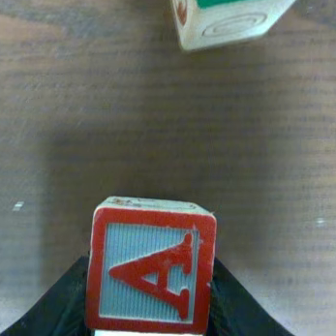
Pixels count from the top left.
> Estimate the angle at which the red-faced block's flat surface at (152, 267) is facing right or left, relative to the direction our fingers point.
0°
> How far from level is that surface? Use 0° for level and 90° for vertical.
4°
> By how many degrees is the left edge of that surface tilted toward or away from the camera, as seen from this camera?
2° toward the camera
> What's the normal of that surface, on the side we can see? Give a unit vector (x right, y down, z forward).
x=0.08, y=-0.04, z=-1.00
